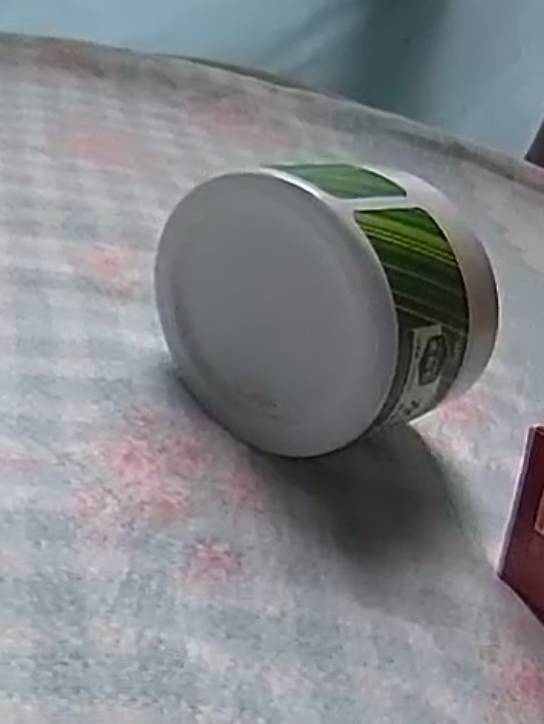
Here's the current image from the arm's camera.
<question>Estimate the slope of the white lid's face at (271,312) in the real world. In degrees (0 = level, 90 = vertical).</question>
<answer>87°</answer>
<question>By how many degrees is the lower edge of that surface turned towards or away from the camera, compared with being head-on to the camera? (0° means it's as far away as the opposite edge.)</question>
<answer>Away by 10°</answer>
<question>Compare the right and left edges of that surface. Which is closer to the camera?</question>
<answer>Right</answer>
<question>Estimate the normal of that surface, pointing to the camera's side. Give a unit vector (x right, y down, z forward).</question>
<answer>x=-0.60, y=0.17, z=-0.78</answer>
